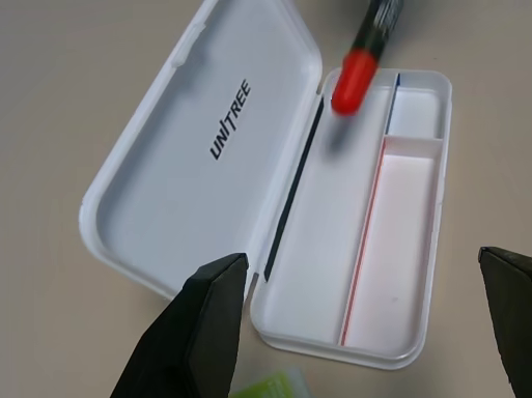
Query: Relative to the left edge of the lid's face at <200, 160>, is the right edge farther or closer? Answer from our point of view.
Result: Farther
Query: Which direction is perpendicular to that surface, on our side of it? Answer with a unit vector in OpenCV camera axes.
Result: x=0.80, y=-0.06, z=-0.59
